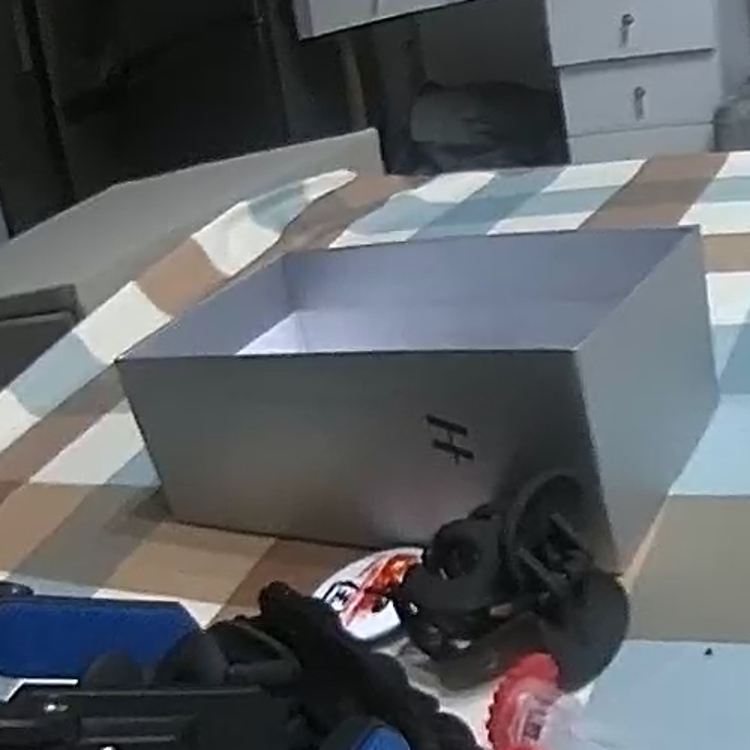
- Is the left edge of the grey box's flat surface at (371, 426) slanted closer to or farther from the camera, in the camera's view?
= farther from the camera
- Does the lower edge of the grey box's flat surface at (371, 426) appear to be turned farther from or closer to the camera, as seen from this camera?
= farther from the camera
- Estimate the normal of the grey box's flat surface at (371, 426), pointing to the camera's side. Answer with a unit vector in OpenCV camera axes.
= x=-0.57, y=0.43, z=-0.70
